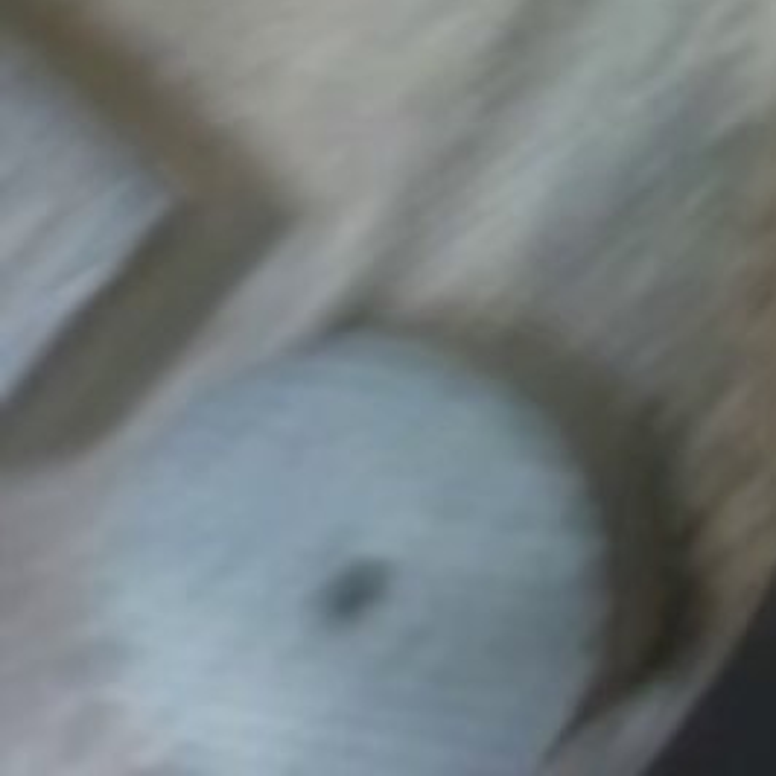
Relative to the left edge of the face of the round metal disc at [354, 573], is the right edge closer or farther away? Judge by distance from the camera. closer
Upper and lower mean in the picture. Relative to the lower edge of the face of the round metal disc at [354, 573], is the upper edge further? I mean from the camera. no
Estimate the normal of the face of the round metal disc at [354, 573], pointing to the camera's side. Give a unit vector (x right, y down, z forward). x=-0.41, y=0.17, z=-0.90
